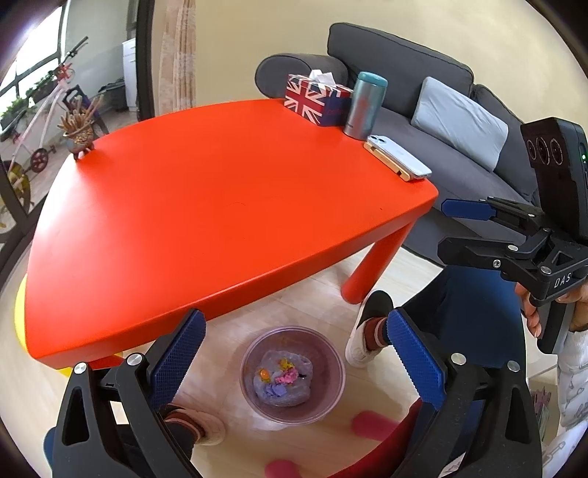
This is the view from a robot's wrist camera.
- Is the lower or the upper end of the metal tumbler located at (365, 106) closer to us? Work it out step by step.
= Ends: upper (372, 73); lower (357, 139)
Axis, lower to upper (right, down, forward): (0.09, -0.67, -0.74)
Result: upper
